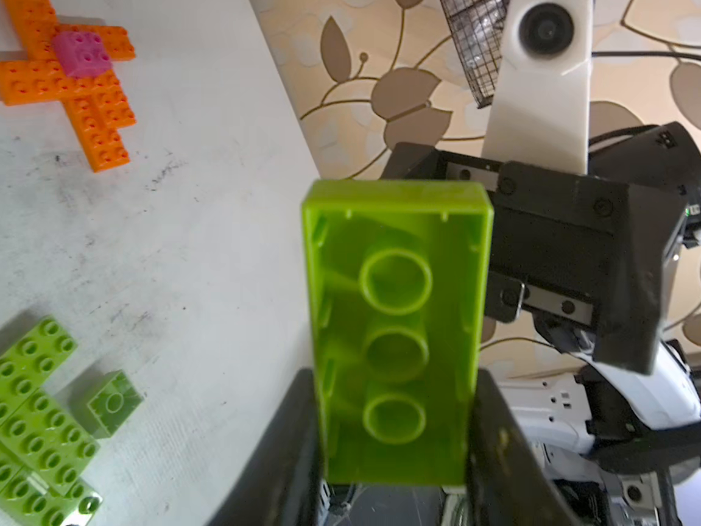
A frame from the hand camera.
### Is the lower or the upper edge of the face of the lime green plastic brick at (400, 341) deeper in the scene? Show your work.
Normal (right, down, forward): (-0.09, 0.48, -0.87)
Result: The lower edge

